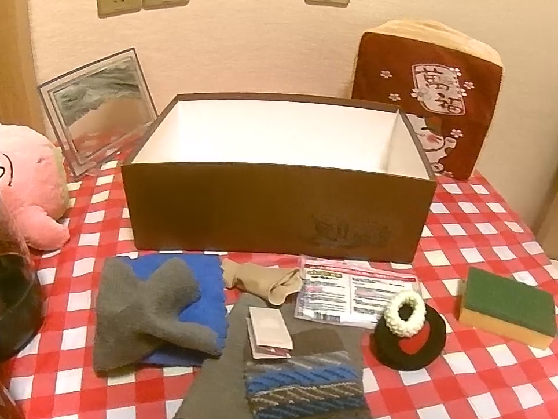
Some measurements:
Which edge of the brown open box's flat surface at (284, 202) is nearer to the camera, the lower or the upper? upper
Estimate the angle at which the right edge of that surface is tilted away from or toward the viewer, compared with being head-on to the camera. toward by 3°
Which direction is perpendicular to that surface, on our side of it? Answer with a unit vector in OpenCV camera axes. (-0.06, 0.55, -0.83)
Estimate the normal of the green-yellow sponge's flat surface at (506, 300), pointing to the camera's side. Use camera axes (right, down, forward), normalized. (-0.02, -0.84, -0.55)
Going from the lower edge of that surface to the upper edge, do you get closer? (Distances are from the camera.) no
